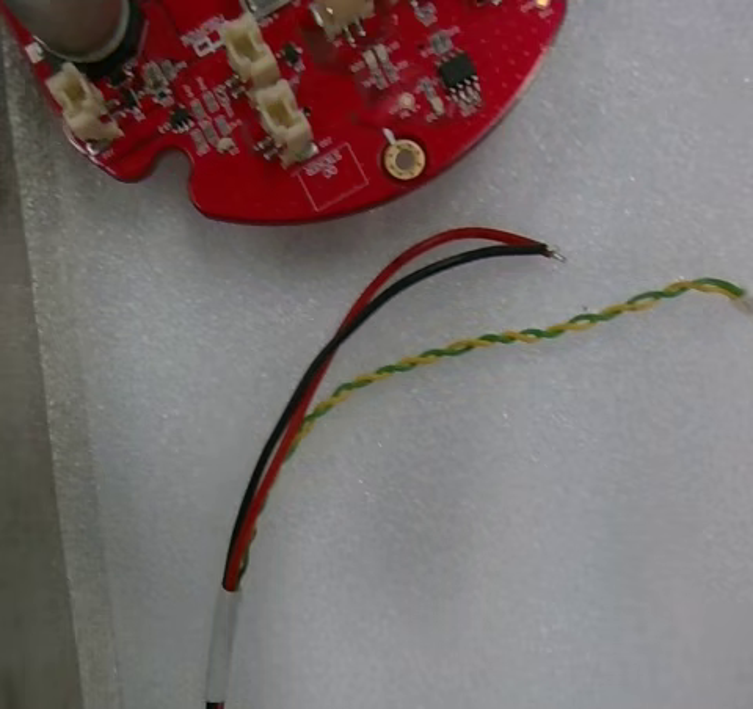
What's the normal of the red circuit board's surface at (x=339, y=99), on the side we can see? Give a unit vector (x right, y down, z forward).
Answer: x=-0.02, y=-0.12, z=-0.99
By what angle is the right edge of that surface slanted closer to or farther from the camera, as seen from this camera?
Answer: closer by 4°
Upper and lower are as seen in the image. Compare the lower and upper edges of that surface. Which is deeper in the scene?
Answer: upper
